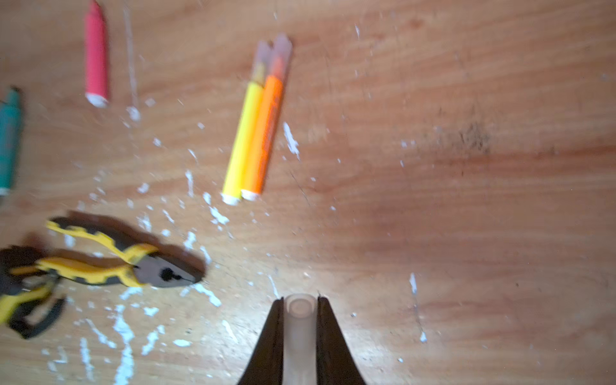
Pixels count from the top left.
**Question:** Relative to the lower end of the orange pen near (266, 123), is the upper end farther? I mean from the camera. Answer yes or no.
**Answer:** yes

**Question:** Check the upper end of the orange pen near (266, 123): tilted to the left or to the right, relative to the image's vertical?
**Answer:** to the right

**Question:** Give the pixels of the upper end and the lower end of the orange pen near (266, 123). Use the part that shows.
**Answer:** (286, 35) and (248, 200)

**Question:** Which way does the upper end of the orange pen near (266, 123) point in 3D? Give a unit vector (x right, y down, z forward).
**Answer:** (0.21, -0.97, 0.08)

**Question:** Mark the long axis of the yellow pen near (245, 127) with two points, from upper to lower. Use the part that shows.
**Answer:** (266, 42) and (227, 204)

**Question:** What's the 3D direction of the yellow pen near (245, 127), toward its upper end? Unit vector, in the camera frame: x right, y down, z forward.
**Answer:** (0.21, -0.97, 0.09)

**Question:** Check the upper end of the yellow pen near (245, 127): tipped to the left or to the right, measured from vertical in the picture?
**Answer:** to the right

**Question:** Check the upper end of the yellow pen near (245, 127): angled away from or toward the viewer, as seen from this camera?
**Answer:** away from the viewer

